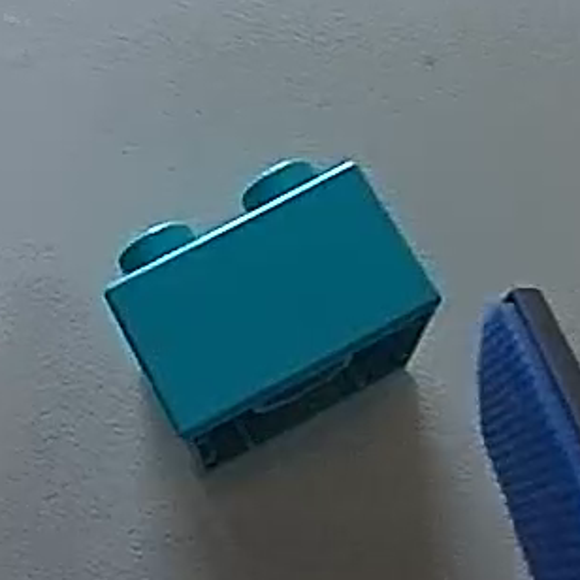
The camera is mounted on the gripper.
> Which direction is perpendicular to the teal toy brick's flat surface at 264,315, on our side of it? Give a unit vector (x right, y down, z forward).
[0.01, -0.28, -0.96]
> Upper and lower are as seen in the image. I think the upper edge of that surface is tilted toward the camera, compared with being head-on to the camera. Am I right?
No
